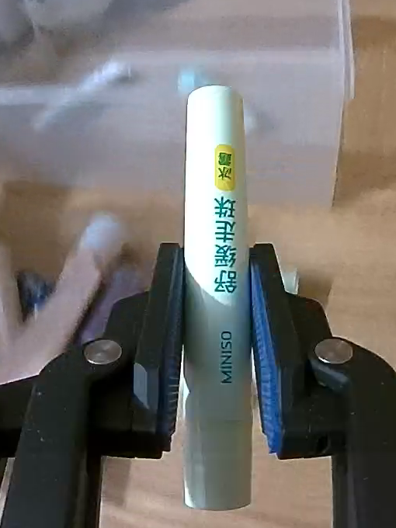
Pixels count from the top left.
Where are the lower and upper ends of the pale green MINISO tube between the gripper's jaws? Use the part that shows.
[219, 510] and [212, 85]
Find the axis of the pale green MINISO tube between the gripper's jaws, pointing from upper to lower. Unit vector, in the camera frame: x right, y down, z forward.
[0.01, 0.99, -0.14]
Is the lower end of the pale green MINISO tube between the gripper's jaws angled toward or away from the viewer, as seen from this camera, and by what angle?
Toward by 4°.
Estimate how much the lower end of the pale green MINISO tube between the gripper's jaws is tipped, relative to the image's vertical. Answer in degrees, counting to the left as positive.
-1
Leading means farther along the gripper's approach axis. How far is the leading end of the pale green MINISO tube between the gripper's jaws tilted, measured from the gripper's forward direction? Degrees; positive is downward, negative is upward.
-53
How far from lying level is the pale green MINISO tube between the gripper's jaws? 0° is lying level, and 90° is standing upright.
26°.
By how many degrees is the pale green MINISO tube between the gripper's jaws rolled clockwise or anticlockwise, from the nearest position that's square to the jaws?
Anticlockwise by 1°.
